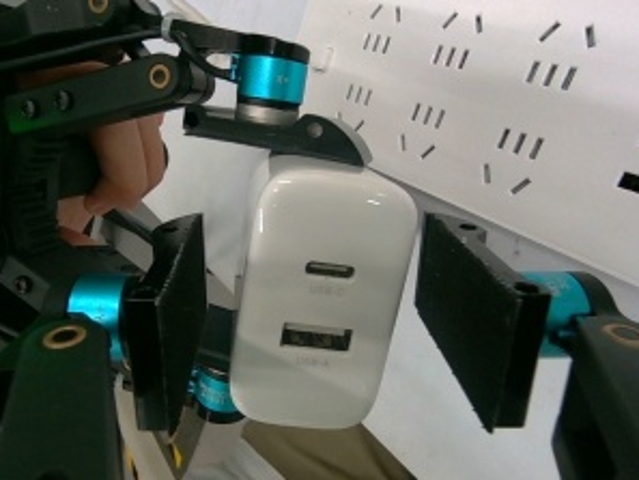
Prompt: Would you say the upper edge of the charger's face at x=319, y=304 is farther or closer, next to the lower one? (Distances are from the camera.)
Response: closer

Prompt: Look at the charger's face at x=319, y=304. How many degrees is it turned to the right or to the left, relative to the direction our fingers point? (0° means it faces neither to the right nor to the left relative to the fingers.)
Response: 3 degrees to the left

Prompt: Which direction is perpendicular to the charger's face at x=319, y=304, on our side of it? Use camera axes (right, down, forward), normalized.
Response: x=0.06, y=0.27, z=-0.96

